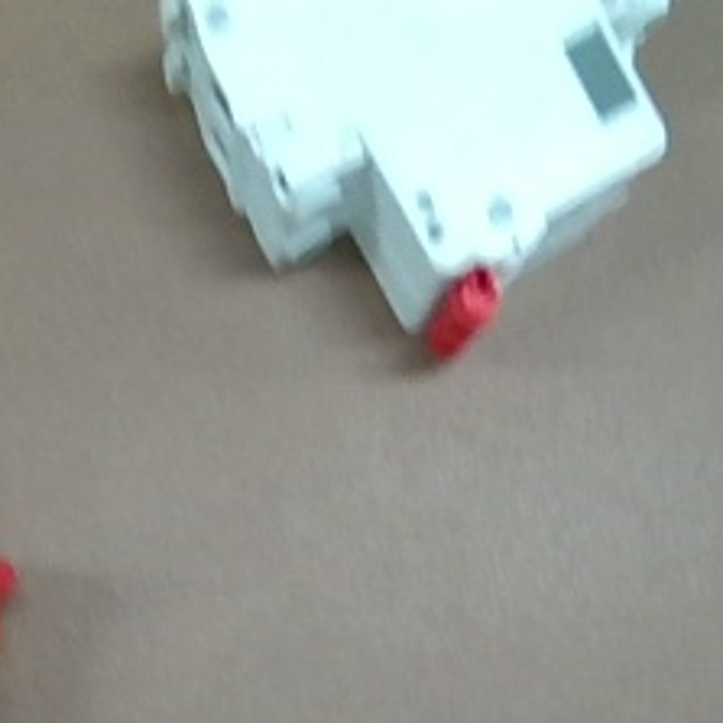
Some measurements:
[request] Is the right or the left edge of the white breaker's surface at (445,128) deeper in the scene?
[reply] Right.
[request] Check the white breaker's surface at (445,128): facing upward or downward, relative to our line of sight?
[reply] Up.
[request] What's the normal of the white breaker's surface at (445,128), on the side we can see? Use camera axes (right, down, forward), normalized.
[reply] x=0.13, y=-0.26, z=-0.96
